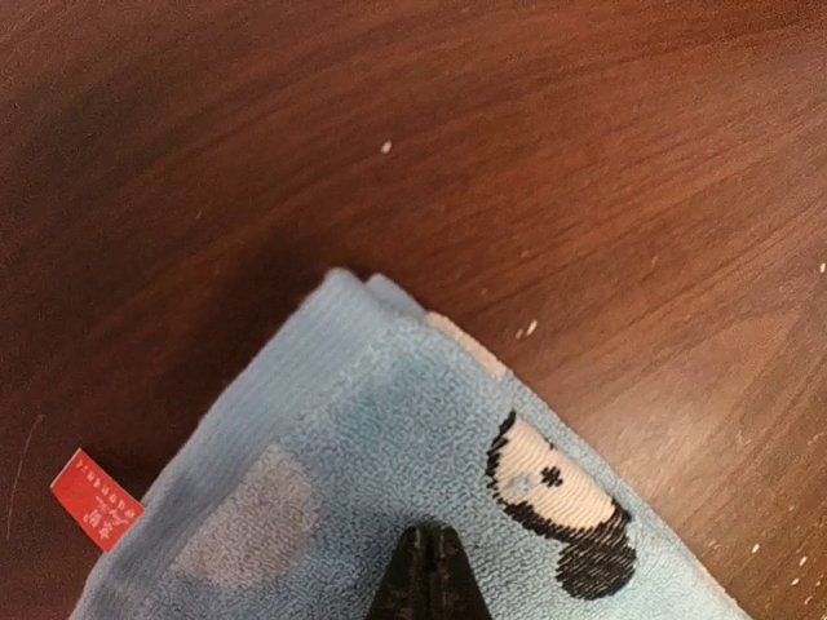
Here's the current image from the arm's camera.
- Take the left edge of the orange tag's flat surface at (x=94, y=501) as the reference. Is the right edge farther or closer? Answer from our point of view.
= Closer.
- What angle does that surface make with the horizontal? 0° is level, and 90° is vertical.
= 31 deg.
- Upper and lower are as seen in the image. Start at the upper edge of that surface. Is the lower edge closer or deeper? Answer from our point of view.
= Closer.
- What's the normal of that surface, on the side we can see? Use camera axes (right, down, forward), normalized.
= [-0.20, -0.50, -0.84]
